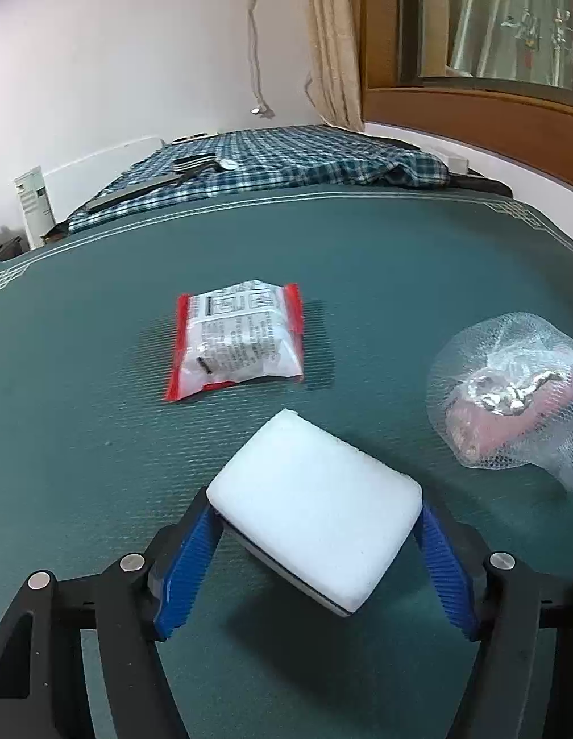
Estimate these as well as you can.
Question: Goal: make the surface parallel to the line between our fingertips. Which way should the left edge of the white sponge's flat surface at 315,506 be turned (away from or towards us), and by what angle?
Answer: Turn it away from us by 1°.

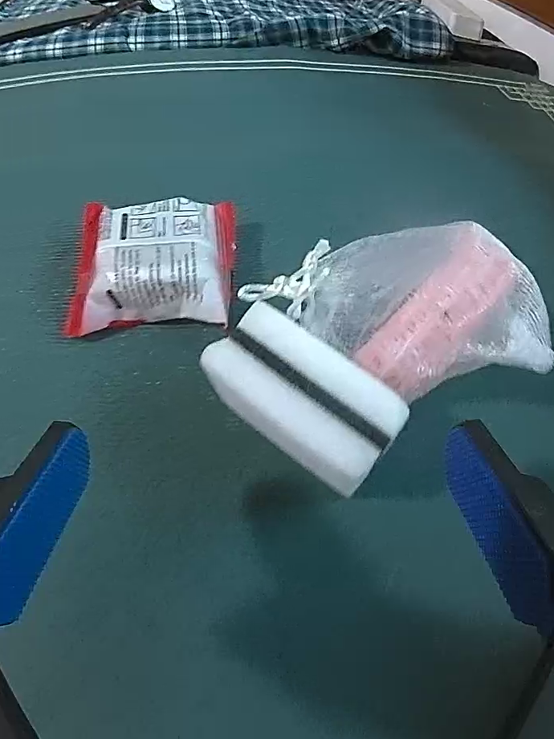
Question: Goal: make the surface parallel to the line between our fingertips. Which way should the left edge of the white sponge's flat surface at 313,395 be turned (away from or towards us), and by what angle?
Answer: Turn it towards us by 4°.

